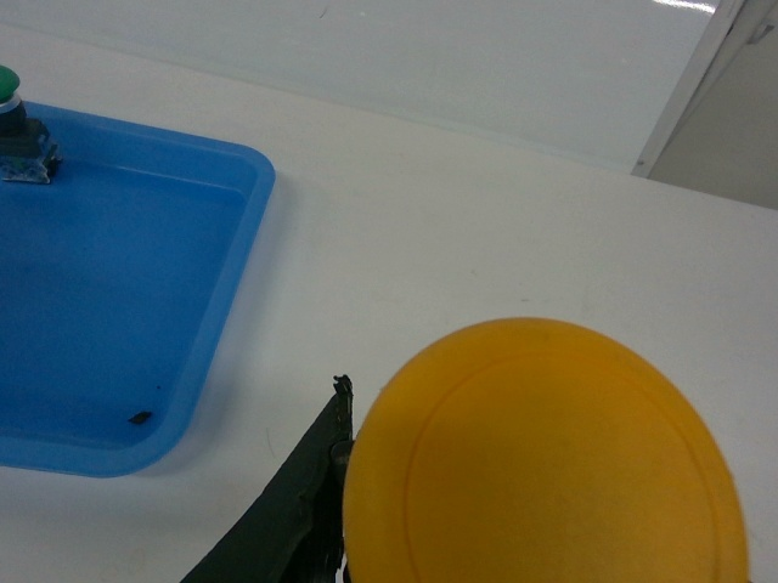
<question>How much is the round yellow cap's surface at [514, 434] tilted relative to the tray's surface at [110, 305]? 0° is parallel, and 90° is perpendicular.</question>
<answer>28 degrees</answer>
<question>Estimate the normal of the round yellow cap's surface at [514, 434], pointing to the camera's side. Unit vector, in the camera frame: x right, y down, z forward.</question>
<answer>x=-0.10, y=-0.23, z=-0.97</answer>
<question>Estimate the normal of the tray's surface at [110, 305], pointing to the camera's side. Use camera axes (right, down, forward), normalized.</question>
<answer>x=0.16, y=-0.59, z=-0.79</answer>
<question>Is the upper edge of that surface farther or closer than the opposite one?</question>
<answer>farther</answer>
